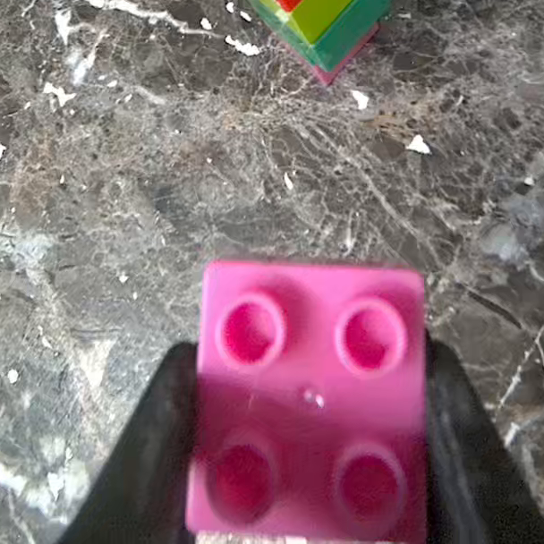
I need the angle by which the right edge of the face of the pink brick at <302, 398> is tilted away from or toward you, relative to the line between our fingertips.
2 degrees toward me

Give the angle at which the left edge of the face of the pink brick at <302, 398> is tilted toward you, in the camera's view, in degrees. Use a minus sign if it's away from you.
-2

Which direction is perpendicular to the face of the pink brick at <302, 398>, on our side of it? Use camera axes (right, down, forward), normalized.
x=-0.08, y=-0.09, z=-0.99

